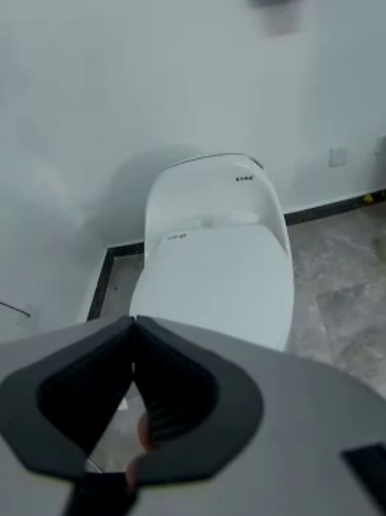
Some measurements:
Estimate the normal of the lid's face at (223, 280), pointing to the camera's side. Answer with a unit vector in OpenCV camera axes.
[-0.21, -0.49, -0.85]
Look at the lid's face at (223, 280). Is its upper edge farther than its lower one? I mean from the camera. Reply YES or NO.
YES
